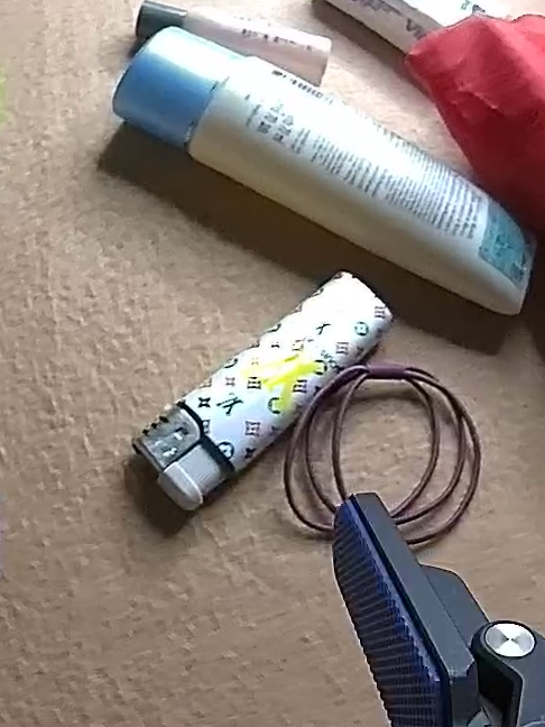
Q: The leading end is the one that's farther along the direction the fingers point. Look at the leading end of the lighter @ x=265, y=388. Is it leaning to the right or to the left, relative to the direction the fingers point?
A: To the right
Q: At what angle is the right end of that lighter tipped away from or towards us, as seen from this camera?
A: 25° away from us
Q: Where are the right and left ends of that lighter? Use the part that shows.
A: x=370, y=289 and x=158, y=485
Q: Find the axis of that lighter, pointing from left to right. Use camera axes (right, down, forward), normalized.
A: [0.66, -0.61, 0.44]
